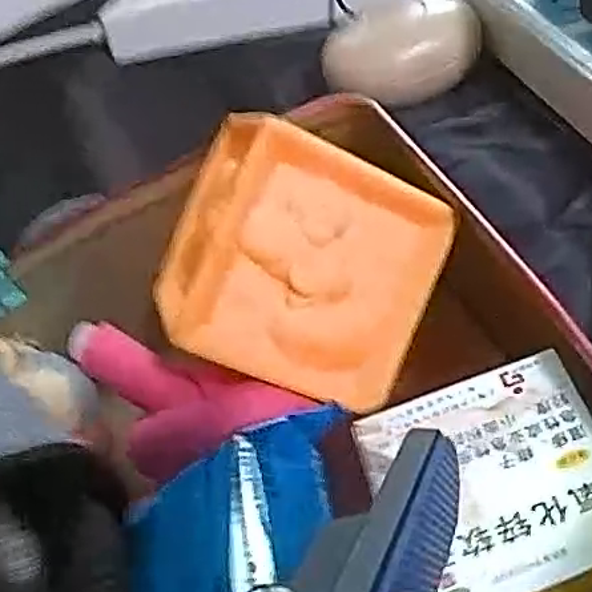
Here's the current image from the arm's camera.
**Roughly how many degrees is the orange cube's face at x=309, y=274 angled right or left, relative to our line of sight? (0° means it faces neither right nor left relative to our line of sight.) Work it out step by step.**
Normal (right, down, forward): x=0.19, y=0.15, z=-0.97
Result: 12° right

